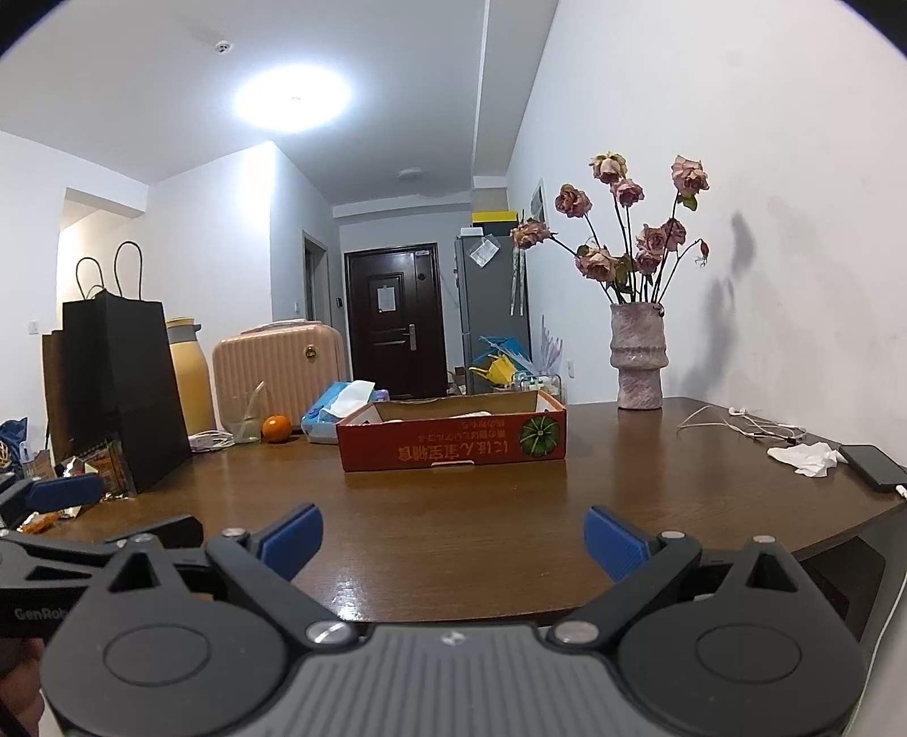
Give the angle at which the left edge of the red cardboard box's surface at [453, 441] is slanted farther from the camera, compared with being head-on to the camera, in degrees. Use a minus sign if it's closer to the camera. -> 2
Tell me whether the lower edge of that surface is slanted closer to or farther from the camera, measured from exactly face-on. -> farther from the camera
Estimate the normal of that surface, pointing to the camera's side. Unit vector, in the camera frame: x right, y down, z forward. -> x=-0.04, y=0.11, z=-0.99
